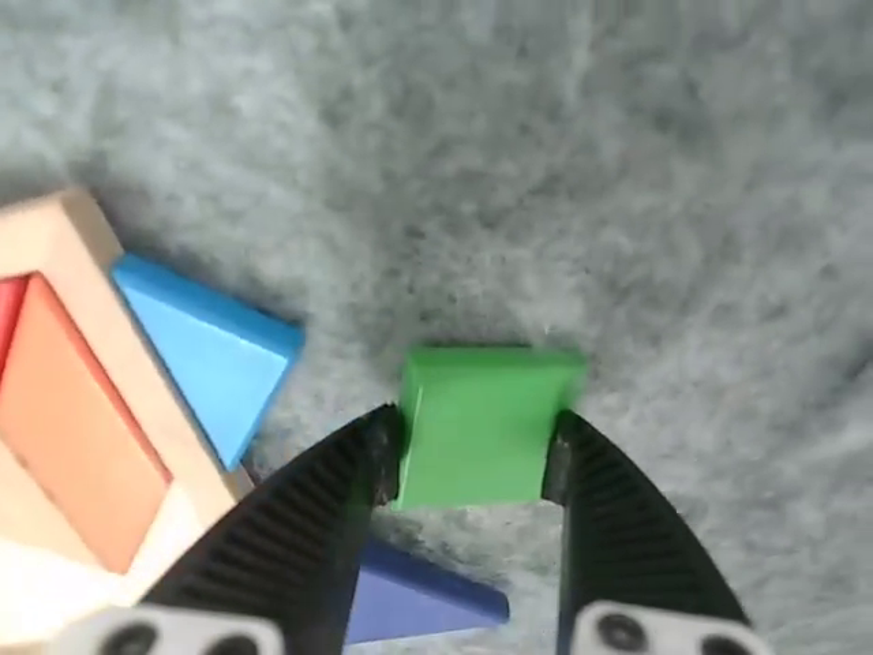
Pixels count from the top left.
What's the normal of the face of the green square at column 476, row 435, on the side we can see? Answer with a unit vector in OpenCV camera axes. x=0.16, y=0.51, z=-0.84
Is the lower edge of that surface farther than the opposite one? yep
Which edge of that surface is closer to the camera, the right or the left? left
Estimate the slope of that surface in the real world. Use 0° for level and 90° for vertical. 11 degrees
